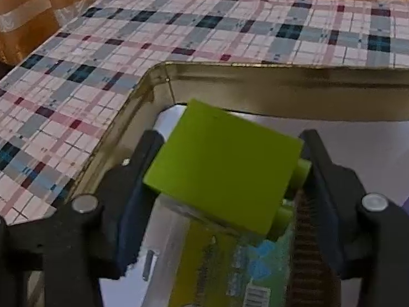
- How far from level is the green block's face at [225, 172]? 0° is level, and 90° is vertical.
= 19°.
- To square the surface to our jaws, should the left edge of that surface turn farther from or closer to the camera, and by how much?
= Turn it 1° closer to the camera.
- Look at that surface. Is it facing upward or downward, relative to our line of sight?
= Upward.
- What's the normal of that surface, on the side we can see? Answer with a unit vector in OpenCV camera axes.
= (-0.07, -0.35, -0.94)
